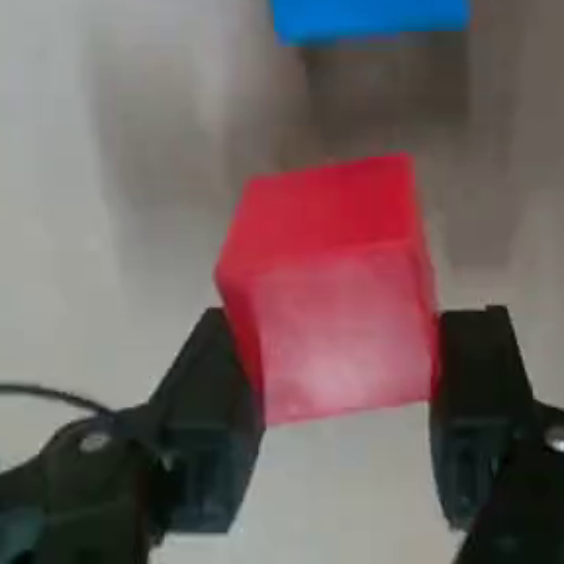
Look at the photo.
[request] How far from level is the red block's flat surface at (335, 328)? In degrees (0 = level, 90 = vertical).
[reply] 3 degrees
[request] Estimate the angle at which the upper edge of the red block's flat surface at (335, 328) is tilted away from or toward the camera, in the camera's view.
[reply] toward the camera by 35 degrees
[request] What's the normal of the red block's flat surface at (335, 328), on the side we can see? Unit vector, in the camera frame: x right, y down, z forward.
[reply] x=-0.11, y=0.52, z=-0.85
